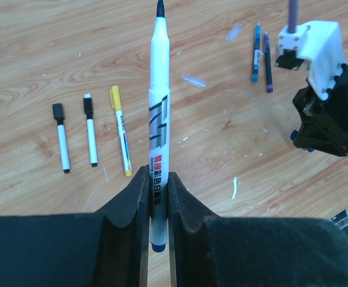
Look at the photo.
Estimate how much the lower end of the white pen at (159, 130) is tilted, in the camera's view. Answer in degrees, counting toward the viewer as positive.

-23

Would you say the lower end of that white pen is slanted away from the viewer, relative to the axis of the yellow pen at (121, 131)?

yes

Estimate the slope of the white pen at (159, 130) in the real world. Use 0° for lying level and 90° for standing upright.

34°

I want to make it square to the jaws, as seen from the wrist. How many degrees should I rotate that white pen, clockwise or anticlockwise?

turn it clockwise by 1°

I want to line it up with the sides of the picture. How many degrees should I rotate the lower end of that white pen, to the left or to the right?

0°

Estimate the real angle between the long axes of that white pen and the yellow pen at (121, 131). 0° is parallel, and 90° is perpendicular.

36°

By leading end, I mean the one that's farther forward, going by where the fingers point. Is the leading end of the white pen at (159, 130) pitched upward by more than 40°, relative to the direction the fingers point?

yes

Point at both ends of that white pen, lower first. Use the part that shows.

(159, 252) and (159, 0)

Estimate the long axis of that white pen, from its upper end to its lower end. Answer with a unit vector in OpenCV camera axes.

(-0.02, 0.94, 0.35)

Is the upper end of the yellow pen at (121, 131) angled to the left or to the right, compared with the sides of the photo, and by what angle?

left by 10°

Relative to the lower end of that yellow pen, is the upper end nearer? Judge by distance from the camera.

no

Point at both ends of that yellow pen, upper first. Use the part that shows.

(113, 85) and (129, 176)

